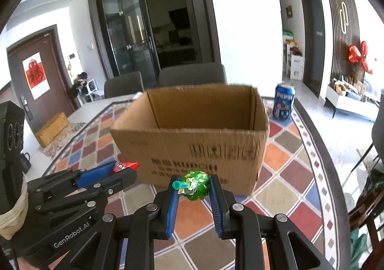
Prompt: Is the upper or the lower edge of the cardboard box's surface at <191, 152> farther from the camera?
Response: lower

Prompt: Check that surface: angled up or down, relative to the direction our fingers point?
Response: down

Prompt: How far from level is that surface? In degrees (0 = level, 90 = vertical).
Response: 89 degrees

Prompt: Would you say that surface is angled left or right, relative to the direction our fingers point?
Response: left

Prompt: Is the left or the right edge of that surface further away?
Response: left

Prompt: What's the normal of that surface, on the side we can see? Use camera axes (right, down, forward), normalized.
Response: (-0.24, 0.64, -0.73)

